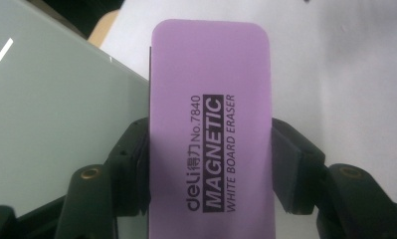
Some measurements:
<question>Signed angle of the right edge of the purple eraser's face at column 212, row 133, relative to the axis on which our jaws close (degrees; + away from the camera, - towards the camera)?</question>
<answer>4</answer>
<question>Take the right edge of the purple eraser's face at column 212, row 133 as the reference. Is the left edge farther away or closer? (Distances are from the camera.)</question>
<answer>closer</answer>
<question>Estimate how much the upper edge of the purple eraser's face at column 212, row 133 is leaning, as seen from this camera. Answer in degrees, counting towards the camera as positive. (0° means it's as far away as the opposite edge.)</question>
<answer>-5</answer>
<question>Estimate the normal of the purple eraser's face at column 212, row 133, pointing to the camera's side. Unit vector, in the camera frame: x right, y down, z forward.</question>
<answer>(0.12, -0.15, -0.98)</answer>
